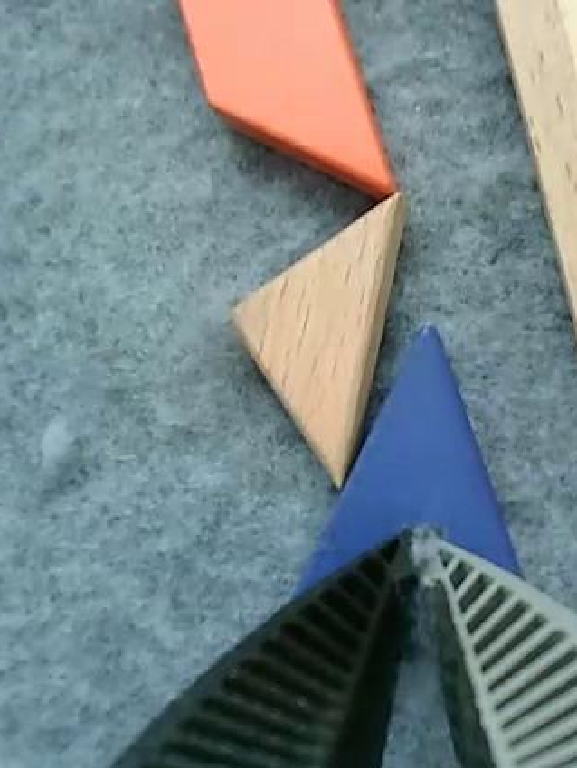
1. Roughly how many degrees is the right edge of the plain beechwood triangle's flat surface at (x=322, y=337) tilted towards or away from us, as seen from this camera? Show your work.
Normal (right, down, forward): [-0.32, -0.11, -0.94]
Result: 17 deg towards us.
